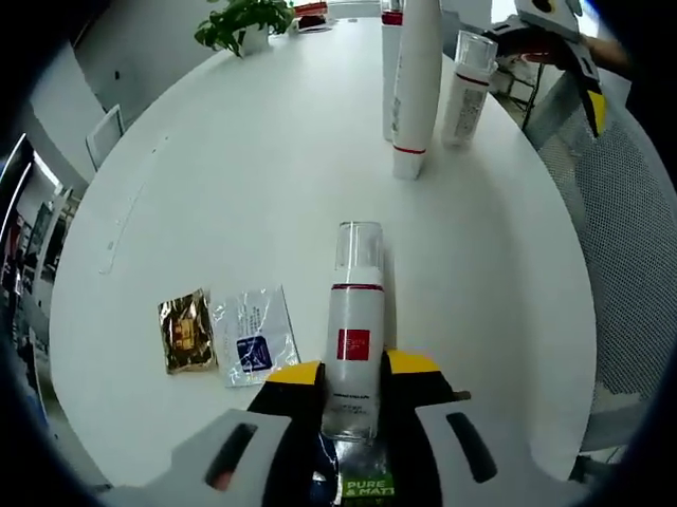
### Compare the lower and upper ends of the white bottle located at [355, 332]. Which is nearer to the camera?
Lower

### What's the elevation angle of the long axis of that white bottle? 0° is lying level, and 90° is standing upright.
5 degrees

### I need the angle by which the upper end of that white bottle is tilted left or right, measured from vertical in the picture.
Right by 2 degrees

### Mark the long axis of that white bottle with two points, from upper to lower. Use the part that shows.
[358, 222] and [350, 439]

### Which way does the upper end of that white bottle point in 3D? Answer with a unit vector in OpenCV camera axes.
[0.06, -0.87, 0.49]

